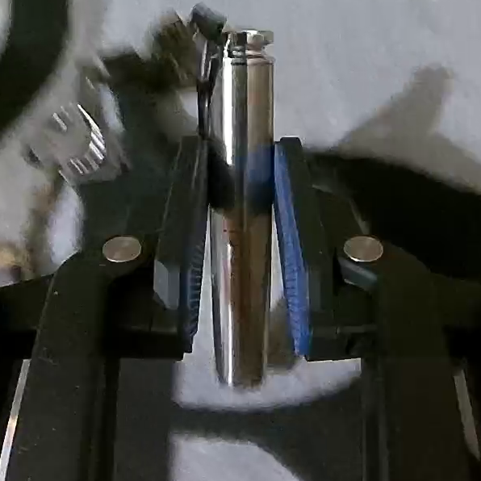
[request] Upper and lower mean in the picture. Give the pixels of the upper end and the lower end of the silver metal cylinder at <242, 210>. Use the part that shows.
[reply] <243, 30> and <239, 387>
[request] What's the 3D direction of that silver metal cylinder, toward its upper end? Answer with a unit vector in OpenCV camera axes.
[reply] (0.01, -0.93, -0.38)
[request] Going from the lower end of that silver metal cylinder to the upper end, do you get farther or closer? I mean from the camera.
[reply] Closer
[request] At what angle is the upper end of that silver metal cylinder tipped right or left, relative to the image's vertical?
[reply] Right by 1 degree
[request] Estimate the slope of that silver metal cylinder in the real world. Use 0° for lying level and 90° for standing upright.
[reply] 41 degrees
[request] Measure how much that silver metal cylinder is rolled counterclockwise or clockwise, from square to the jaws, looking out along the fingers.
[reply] 0 degrees
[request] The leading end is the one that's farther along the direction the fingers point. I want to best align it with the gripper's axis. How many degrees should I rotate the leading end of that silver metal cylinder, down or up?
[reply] Turn it down by 73 degrees
